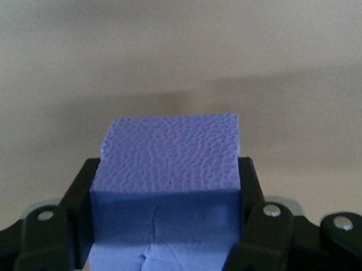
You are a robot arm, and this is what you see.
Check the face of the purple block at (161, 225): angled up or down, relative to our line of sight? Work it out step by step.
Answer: Normal (right, down, forward): (-0.07, 0.41, -0.91)
Result: down
